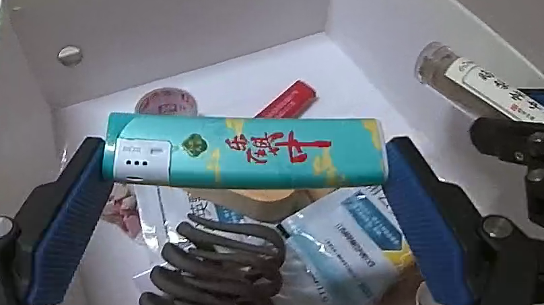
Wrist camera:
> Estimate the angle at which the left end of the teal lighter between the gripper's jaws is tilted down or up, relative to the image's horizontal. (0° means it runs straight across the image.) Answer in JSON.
{"direction": "up", "degrees": 2}
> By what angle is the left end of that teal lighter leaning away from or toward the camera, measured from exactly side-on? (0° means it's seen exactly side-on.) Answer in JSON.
{"direction": "toward", "degrees": 2}
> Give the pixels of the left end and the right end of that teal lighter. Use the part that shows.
(102, 145) and (388, 153)
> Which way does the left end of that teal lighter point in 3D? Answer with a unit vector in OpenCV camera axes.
(-1.00, -0.02, -0.09)
